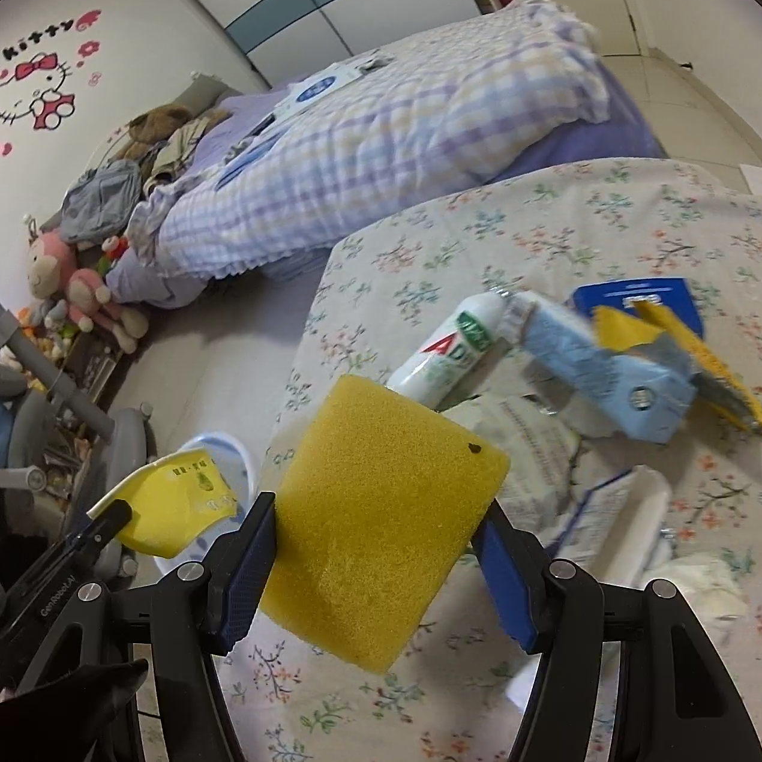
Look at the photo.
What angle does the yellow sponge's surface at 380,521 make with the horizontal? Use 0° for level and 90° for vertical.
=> 28 degrees
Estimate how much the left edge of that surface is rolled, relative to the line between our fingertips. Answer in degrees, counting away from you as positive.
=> 9
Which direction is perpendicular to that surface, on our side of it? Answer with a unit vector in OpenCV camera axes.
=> x=-0.14, y=-0.20, z=-0.97
